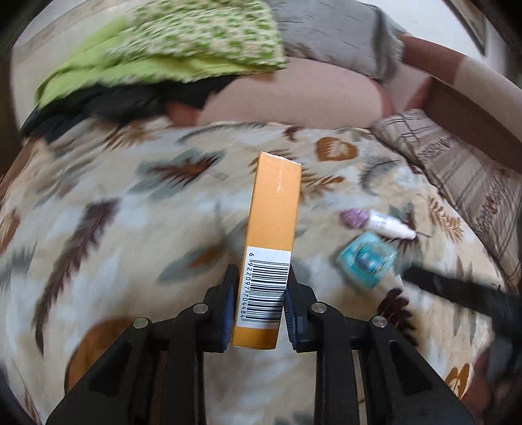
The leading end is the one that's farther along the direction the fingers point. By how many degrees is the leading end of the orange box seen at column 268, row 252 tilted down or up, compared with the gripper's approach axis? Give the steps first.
Ends: upper column 279, row 154; lower column 254, row 348
Axis, lower to upper (right, down, forward): [0.13, -0.99, 0.10]
Fingers: [-0.02, -0.24, 0.97]
Result: Up by 70 degrees.

